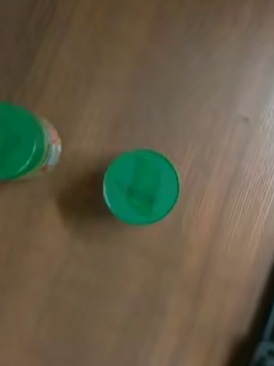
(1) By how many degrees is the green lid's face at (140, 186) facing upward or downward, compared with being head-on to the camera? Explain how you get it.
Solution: Normal (right, down, forward): (-0.07, -0.02, -1.00)
Result: Up by 1 degree.
